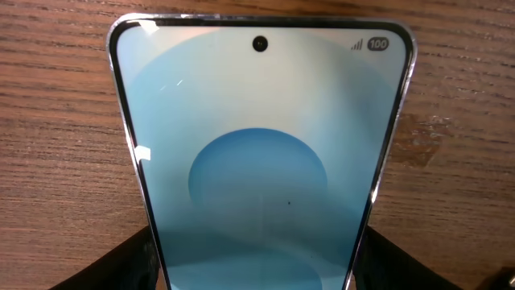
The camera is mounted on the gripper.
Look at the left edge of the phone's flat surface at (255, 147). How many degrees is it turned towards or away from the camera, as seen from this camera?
0°.
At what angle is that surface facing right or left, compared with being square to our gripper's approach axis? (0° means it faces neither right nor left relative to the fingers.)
1° right.
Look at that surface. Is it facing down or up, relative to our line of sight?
Down.
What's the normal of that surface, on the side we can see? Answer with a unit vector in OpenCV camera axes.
(0.01, 0.43, -0.91)
